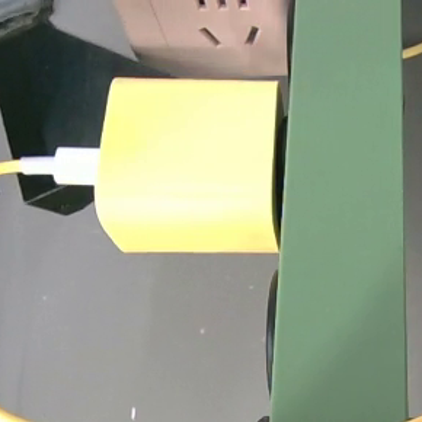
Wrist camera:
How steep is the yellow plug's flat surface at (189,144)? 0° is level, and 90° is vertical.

41 deg.

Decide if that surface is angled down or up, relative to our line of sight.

Up.

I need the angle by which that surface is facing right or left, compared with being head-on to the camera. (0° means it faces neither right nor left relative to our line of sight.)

Left by 17 deg.

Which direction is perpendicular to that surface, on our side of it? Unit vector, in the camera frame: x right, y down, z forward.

(-0.23, -0.41, -0.88)

